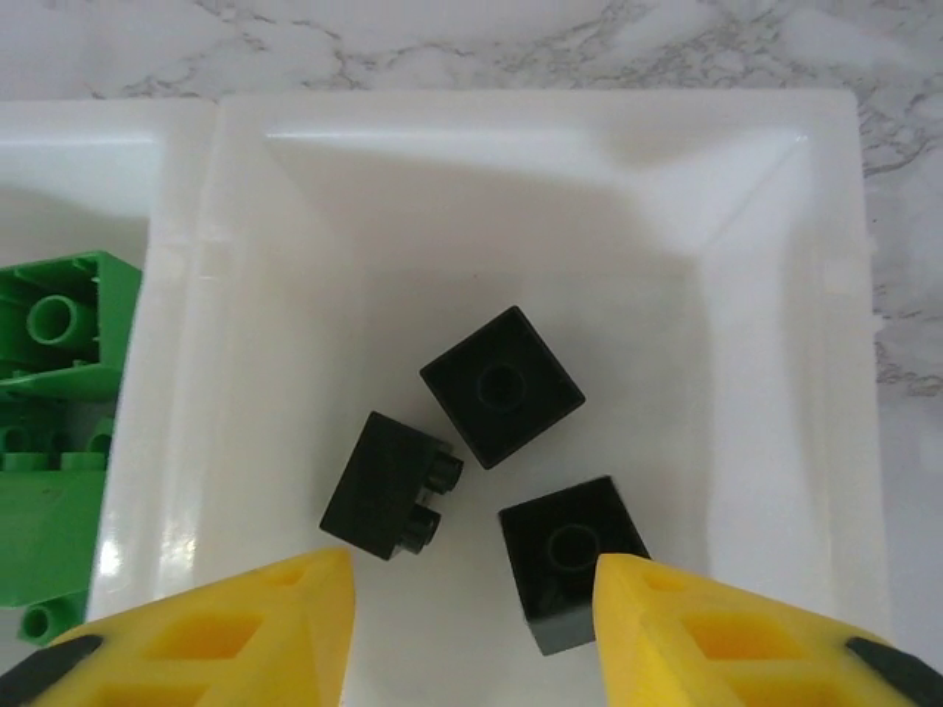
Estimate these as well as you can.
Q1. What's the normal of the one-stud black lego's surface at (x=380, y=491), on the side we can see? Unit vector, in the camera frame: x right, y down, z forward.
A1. x=-0.04, y=-0.21, z=-0.98

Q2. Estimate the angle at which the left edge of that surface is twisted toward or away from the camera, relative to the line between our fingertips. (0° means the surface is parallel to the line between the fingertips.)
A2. away by 2 degrees

